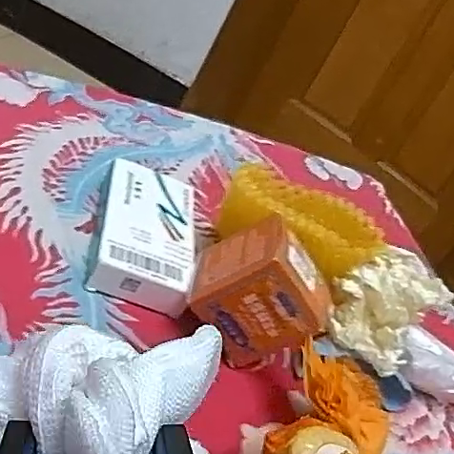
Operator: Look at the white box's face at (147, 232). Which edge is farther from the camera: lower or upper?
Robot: The upper edge
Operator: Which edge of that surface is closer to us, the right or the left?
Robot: The left edge
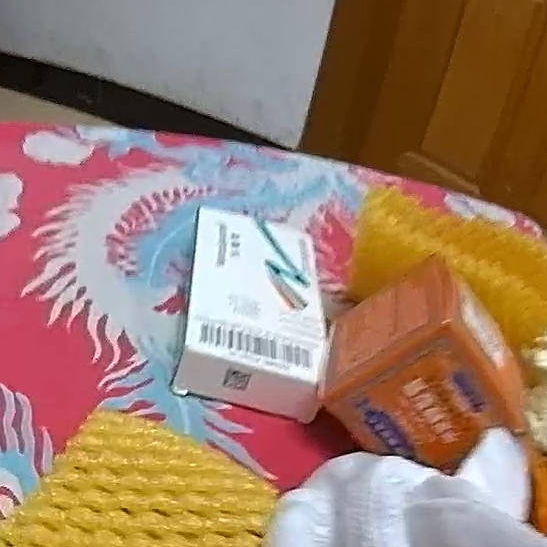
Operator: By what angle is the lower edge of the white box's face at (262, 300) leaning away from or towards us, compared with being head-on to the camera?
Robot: Towards us by 52°
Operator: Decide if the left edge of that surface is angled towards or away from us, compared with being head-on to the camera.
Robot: Towards us
